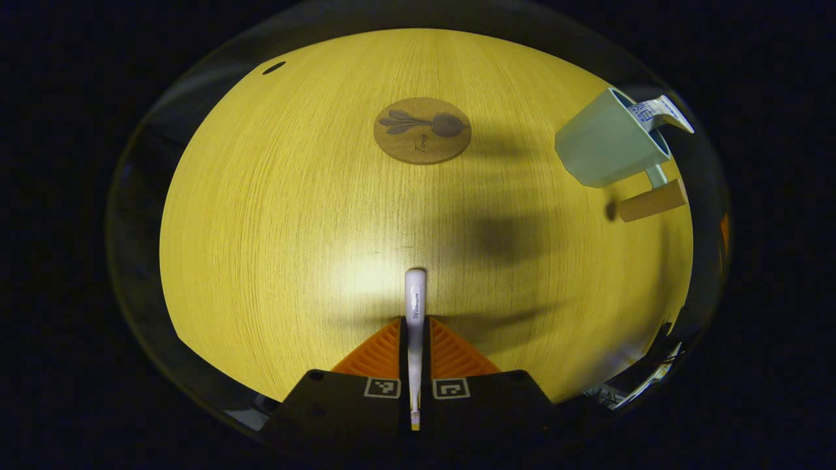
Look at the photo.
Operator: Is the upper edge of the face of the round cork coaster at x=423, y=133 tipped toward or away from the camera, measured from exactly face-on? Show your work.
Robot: Normal (right, down, forward): (0.04, -0.12, -0.99)
Result: Away
